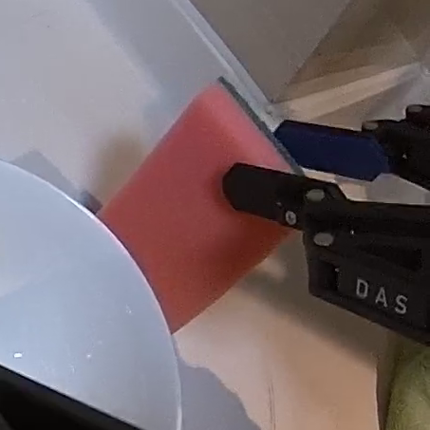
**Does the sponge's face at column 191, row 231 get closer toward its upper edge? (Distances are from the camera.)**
yes

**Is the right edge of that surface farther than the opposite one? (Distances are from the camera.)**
no

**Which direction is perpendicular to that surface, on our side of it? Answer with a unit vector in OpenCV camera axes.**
[-0.38, 0.41, -0.83]

